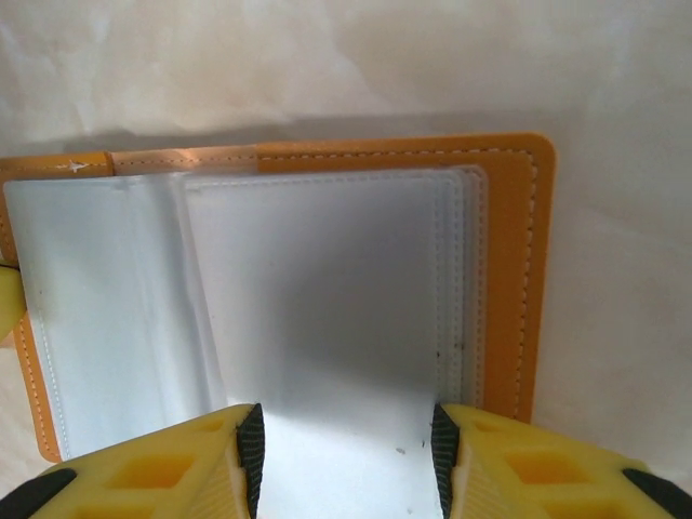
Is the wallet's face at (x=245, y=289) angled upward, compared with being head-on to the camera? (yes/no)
No.
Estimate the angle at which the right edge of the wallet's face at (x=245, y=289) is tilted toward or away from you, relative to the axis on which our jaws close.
19° toward.
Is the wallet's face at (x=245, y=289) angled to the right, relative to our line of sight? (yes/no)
No.
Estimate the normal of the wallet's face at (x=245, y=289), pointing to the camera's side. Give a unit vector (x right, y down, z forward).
x=-0.32, y=0.25, z=-0.91
